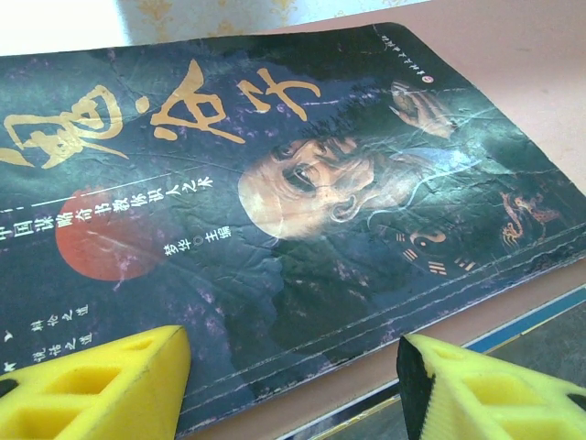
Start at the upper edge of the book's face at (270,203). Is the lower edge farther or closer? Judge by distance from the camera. Closer
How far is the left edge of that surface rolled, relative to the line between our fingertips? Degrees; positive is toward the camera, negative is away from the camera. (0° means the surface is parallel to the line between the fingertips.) 7
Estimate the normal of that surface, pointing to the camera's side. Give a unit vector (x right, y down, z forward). [0.10, -0.52, -0.85]
